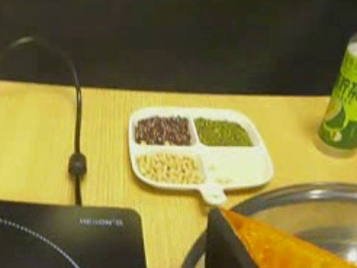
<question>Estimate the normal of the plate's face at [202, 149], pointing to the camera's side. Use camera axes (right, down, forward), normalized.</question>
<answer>x=0.15, y=-0.78, z=-0.60</answer>
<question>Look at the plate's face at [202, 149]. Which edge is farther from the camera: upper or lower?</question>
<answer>Upper.</answer>
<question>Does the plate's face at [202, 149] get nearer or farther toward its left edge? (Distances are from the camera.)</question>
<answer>Nearer.</answer>
